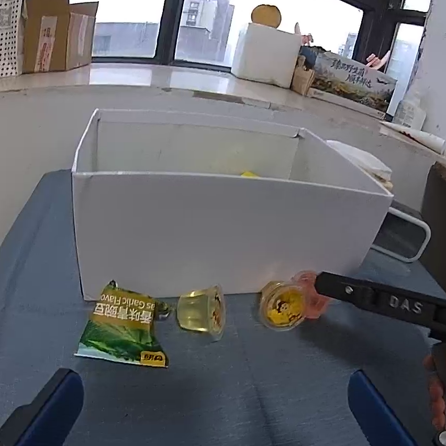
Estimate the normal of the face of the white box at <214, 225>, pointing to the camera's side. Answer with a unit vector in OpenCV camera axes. (0.26, 0.54, -0.80)
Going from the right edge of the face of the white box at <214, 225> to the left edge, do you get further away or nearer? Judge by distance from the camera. Nearer
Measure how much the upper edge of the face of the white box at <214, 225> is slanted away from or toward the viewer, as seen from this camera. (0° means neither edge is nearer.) Toward by 34 degrees
